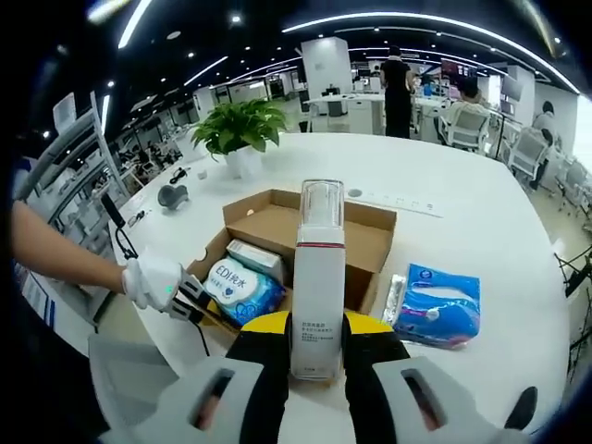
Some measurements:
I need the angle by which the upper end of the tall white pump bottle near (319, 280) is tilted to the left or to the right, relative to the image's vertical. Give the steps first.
Ends: upper (319, 179); lower (317, 380)
Result: right by 1 deg
